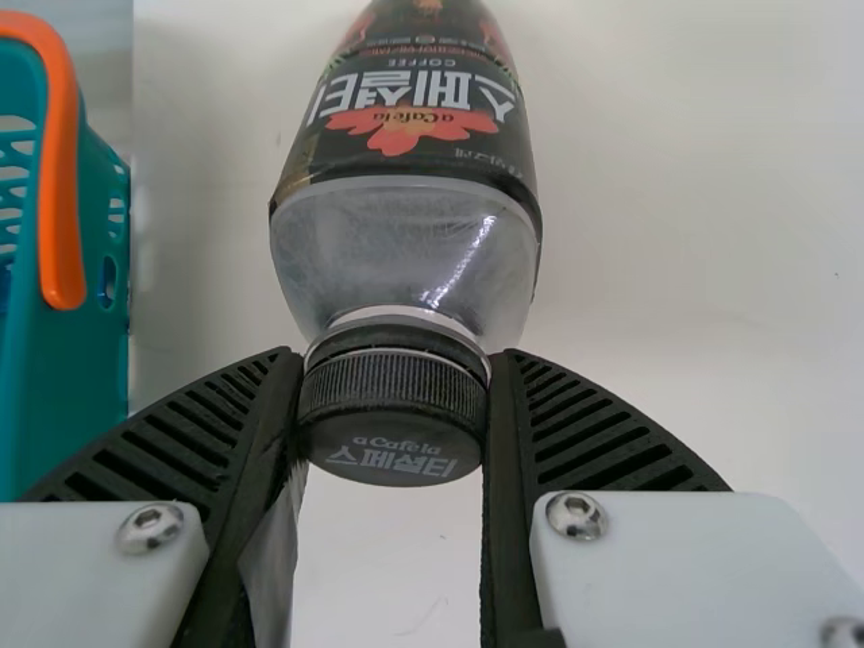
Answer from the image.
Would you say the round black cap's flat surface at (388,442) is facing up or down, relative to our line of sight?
Down

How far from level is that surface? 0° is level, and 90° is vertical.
54 deg

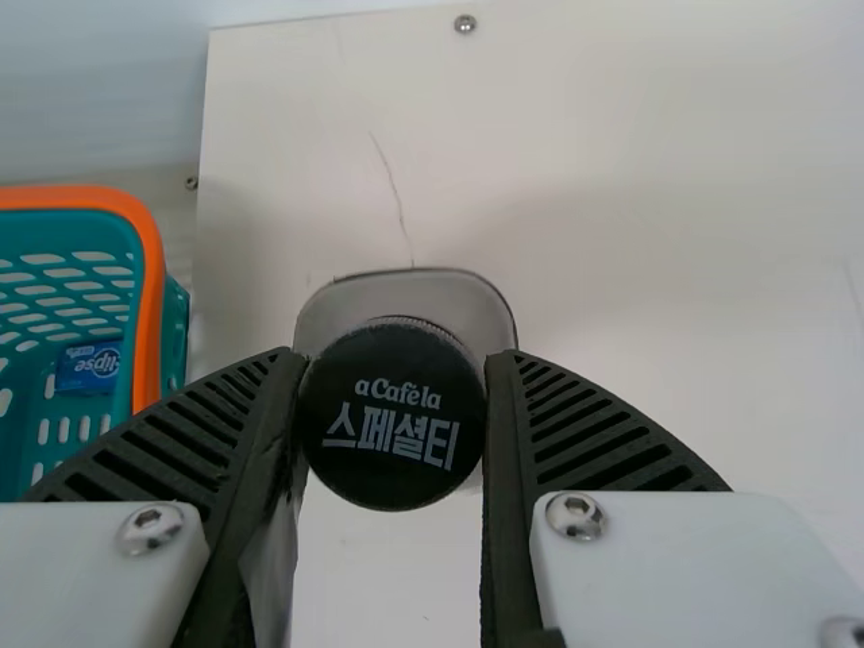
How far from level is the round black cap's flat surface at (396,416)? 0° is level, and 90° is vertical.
13 deg

